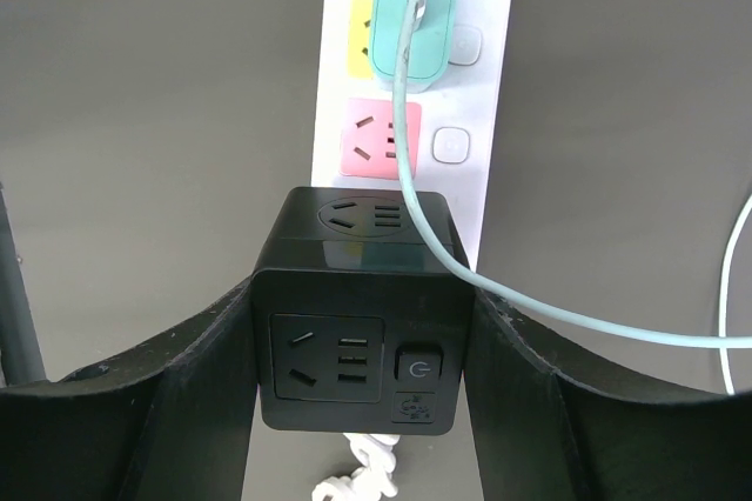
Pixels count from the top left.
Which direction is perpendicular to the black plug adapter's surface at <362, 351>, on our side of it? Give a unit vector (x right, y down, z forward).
x=0.00, y=0.43, z=-0.90
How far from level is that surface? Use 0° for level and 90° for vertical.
11°
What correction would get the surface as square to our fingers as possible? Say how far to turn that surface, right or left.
0°
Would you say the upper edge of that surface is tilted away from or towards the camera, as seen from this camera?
towards
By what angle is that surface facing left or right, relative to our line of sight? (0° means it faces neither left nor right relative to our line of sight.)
left by 2°
